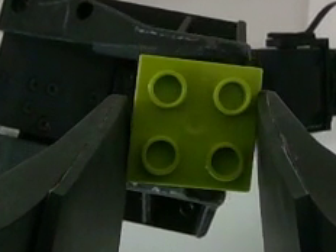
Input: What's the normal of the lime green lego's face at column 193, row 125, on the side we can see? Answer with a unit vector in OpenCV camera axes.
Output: x=-0.04, y=0.02, z=-1.00
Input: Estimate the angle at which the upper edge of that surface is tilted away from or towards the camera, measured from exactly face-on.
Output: 1 deg towards the camera
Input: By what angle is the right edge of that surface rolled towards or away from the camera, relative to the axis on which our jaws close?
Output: 2 deg away from the camera
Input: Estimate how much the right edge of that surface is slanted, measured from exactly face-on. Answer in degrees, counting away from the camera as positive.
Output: 0
